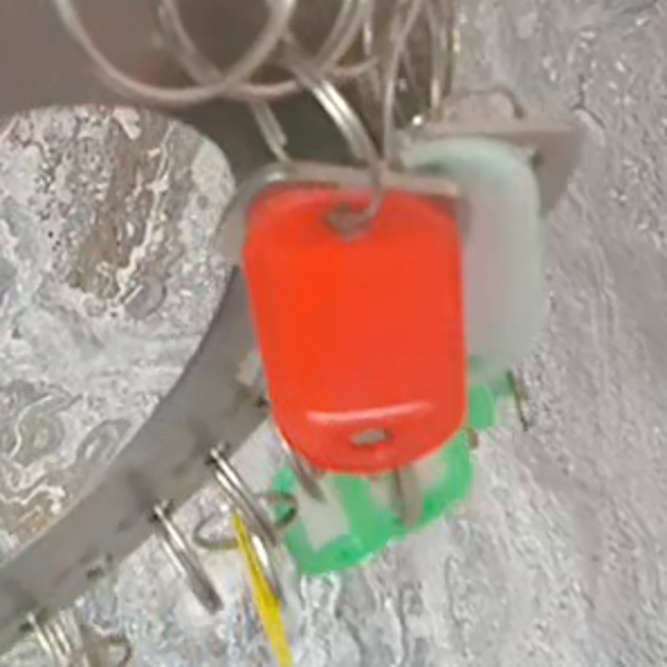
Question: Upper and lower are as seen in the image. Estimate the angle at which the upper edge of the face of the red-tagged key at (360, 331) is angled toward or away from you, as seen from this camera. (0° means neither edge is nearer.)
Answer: 37° toward me

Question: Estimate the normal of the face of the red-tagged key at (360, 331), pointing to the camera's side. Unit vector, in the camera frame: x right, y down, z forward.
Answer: (0.09, 0.60, -0.79)

